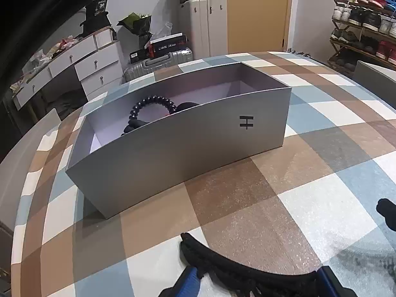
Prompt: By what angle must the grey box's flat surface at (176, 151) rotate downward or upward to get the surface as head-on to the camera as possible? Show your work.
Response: Normal (right, down, forward): (0.30, 0.55, -0.78)
Result: Turn it up by 34 degrees

